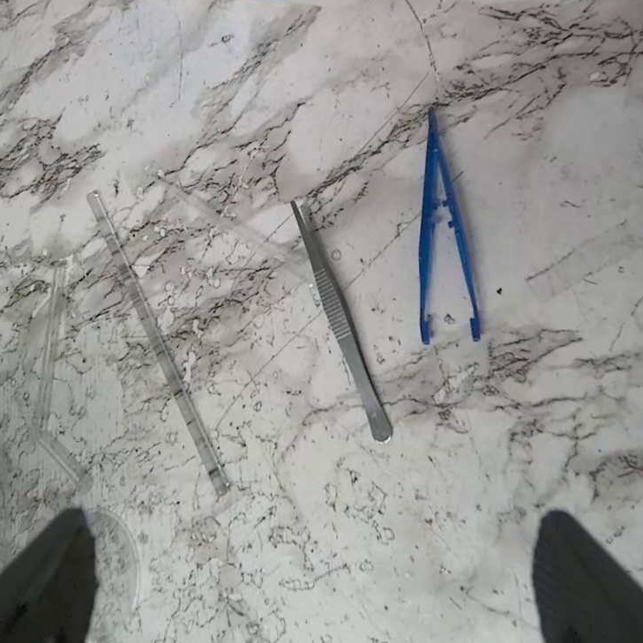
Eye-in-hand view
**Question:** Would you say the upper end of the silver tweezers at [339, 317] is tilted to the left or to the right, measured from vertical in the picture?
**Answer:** to the left

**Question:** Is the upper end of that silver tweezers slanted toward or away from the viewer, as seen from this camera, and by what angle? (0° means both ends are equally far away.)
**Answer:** away from the viewer by 7°

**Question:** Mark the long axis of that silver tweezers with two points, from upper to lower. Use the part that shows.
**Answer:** [296, 201] and [384, 441]

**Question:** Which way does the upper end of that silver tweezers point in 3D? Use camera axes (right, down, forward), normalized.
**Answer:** x=-0.36, y=-0.92, z=0.13

